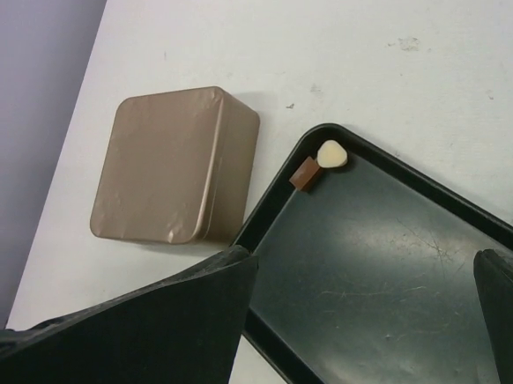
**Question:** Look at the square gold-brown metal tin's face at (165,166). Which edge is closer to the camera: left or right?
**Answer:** Right.

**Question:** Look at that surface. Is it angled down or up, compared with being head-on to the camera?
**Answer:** Up.

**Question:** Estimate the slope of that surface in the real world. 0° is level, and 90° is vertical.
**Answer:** 1 deg.

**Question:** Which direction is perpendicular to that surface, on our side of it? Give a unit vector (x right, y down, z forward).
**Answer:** [-0.60, -0.25, -0.76]

